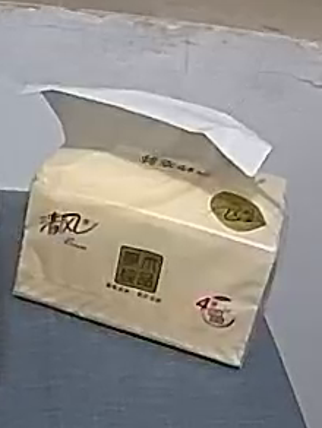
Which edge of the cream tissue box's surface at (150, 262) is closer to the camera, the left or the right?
Right
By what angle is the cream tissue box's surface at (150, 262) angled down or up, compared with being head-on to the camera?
Down by 27 degrees
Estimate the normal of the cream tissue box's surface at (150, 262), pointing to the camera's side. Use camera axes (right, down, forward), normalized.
[-0.20, 0.40, -0.90]
